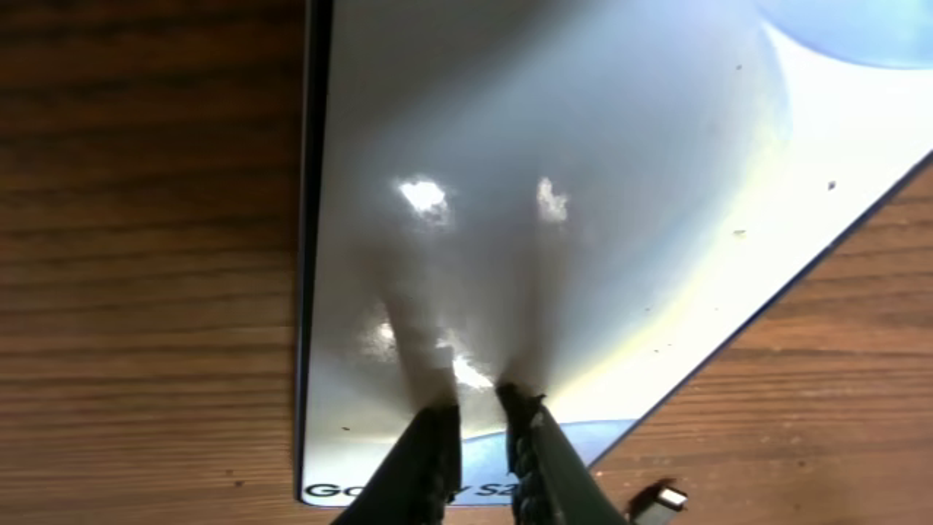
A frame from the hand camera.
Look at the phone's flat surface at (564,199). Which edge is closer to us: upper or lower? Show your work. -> Normal (right, down, forward): [0.07, 0.69, -0.72]
Result: upper
